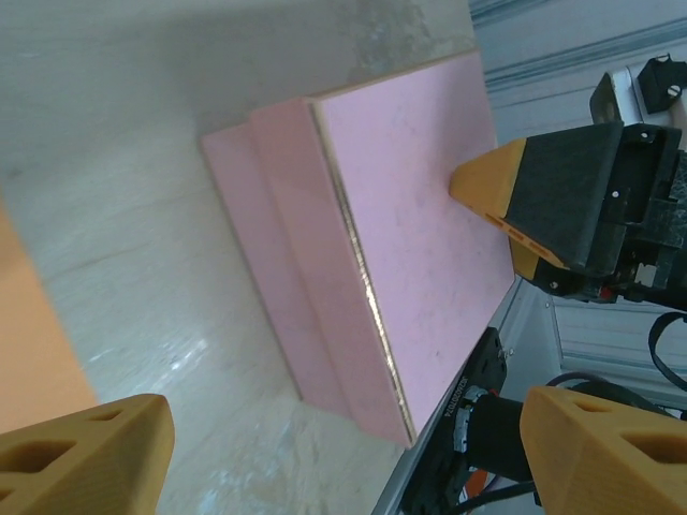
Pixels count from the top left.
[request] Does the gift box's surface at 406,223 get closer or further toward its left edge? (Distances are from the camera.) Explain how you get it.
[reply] Normal (right, down, forward): (0.76, 0.03, -0.65)
Result: closer
